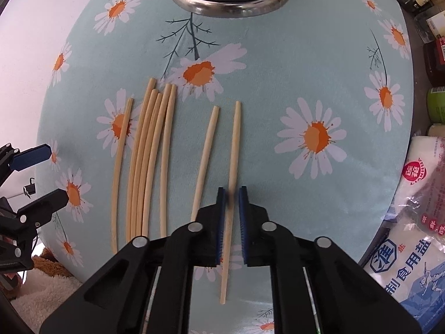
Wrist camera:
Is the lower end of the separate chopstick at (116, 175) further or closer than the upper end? further
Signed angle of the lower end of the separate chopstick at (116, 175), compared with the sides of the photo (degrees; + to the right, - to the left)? -6
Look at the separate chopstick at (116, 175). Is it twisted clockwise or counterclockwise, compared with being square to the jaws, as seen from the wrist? clockwise
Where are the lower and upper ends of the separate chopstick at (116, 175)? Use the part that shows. (115, 253) and (132, 97)
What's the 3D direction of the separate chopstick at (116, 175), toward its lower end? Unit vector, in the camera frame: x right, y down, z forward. [-0.26, 0.95, 0.18]
